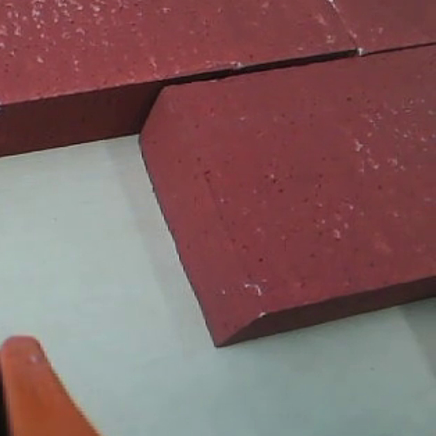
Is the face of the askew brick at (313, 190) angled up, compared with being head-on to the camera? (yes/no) yes
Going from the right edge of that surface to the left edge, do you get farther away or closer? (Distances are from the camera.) closer
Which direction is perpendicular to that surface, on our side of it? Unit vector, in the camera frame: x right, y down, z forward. (0.36, -0.44, -0.82)
